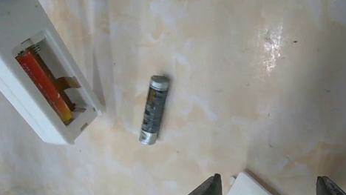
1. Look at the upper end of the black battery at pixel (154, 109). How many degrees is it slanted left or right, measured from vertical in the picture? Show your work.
Ends: upper (161, 74); lower (147, 144)
Result: Right by 11 degrees.
